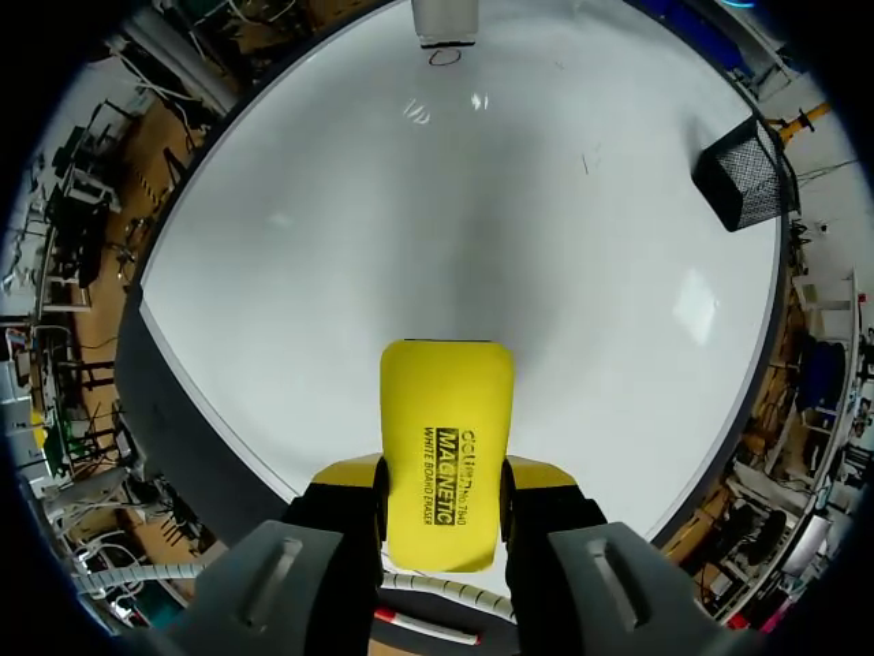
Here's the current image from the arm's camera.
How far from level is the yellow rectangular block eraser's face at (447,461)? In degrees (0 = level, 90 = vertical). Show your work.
Normal (right, down, forward): x=-0.04, y=-0.05, z=-1.00
Up: x=-0.06, y=-0.01, z=-1.00
Result: 3 degrees
